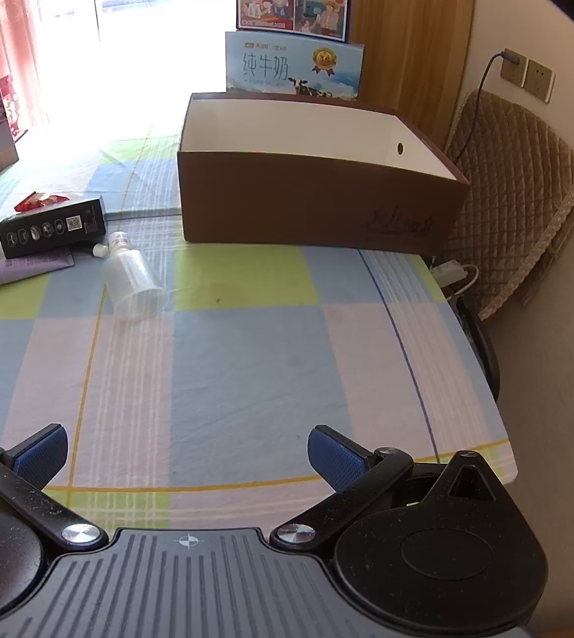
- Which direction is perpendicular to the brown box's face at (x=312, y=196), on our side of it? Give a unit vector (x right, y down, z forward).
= x=0.09, y=0.78, z=-0.61
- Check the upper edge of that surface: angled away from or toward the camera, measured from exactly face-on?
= Toward
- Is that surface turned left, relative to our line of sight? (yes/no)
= No
